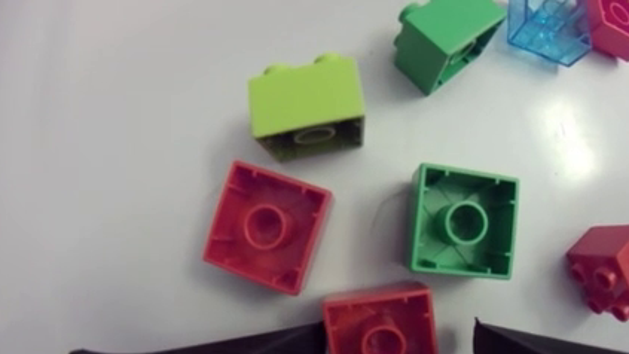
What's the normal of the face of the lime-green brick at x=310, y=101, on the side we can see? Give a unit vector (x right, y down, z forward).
(-0.11, -0.20, -0.97)
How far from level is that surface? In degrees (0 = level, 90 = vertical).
2 deg.
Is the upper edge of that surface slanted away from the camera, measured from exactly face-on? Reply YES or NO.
YES
